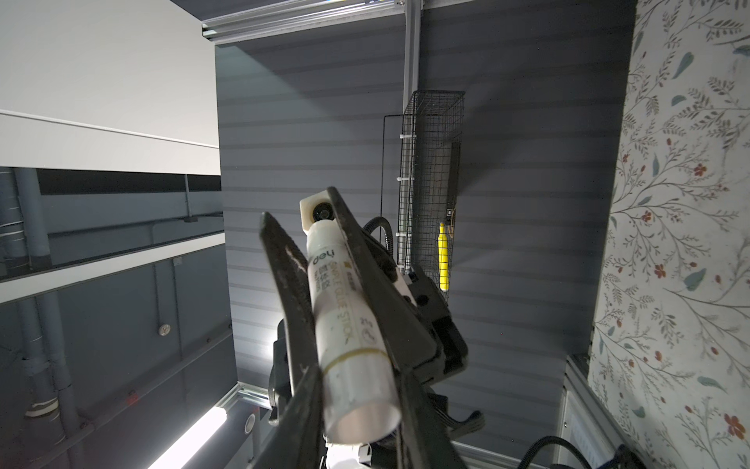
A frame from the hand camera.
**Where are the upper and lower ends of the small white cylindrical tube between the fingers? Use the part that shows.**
(319, 220) and (372, 442)

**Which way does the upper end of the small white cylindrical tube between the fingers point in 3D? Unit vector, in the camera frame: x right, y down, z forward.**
(-0.30, -0.55, 0.78)

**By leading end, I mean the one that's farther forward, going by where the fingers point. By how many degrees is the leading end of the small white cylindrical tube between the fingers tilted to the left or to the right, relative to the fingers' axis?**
To the left by 15 degrees.

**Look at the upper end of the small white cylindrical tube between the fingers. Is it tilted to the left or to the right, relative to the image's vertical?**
To the left.

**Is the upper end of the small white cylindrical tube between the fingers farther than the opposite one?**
Yes.

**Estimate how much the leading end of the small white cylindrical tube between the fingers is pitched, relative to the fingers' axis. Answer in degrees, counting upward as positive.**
7

